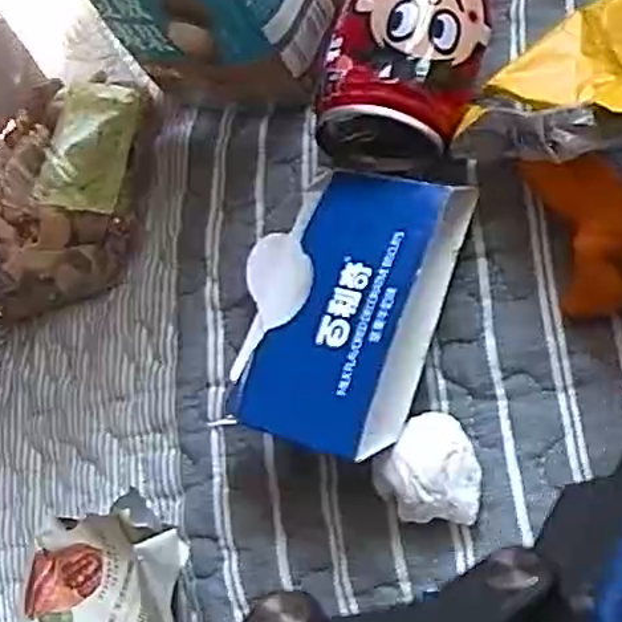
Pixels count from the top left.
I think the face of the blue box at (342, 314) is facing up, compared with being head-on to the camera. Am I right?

yes

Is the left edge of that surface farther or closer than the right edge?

farther

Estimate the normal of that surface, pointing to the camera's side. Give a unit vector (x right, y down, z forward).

[-0.47, -0.45, -0.76]

